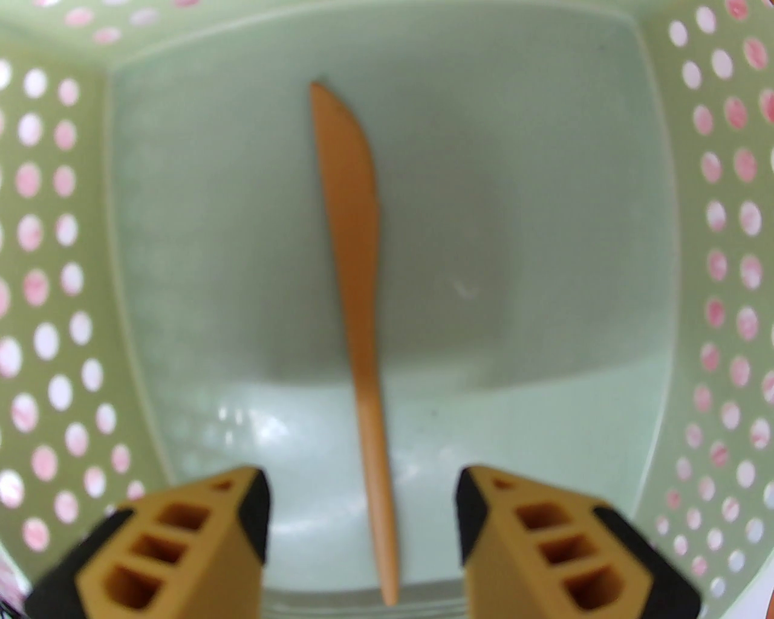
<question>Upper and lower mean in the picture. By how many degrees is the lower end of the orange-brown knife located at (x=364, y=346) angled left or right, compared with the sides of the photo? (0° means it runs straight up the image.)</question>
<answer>6 deg right</answer>
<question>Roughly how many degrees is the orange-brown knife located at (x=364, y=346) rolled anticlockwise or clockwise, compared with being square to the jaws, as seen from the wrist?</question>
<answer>5 deg anticlockwise</answer>
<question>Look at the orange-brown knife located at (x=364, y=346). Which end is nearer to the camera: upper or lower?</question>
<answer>the upper end</answer>
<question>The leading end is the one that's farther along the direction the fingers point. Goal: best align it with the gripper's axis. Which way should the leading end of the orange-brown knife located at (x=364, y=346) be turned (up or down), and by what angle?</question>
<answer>turn it 72 deg down</answer>
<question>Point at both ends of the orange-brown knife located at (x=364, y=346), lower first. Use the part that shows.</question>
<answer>(x=392, y=605) and (x=337, y=78)</answer>
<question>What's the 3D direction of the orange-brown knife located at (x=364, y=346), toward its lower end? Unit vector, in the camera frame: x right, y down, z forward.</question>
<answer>x=0.09, y=0.97, z=0.21</answer>
